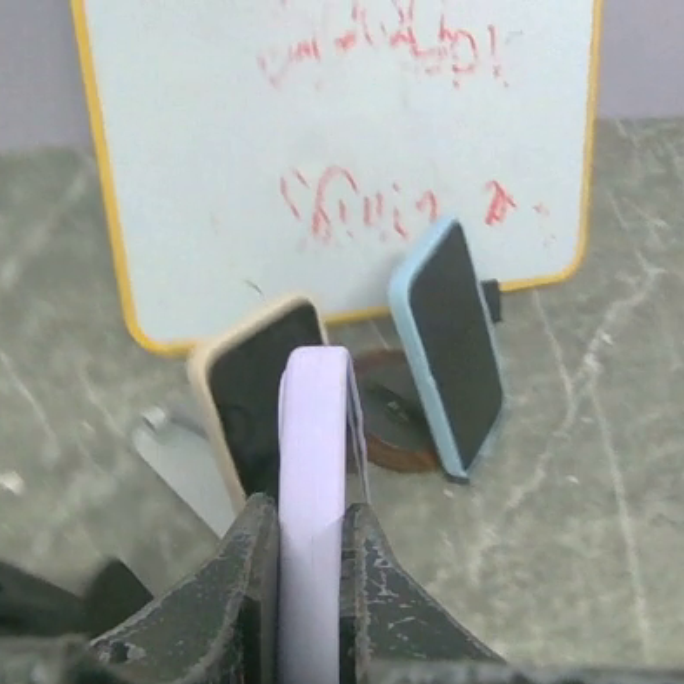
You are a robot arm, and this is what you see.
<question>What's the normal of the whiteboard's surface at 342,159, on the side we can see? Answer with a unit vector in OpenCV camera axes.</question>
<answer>[0.43, 0.25, -0.87]</answer>
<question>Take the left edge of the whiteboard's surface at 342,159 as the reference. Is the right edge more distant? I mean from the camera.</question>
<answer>Yes.</answer>
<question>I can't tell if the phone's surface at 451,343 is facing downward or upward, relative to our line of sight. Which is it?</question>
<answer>Downward.</answer>
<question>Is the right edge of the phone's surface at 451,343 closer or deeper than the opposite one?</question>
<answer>Deeper.</answer>
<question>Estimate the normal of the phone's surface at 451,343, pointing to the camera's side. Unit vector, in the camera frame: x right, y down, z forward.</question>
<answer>[0.81, 0.09, -0.58]</answer>
